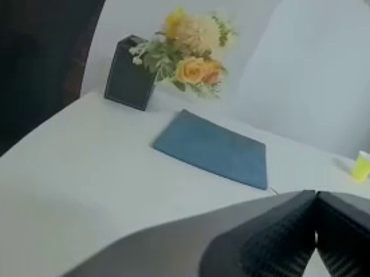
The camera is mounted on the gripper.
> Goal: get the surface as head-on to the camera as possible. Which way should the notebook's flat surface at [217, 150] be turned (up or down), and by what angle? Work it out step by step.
Normal (right, down, forward): [0.25, -0.75, -0.61]
Result: turn it 50 degrees down
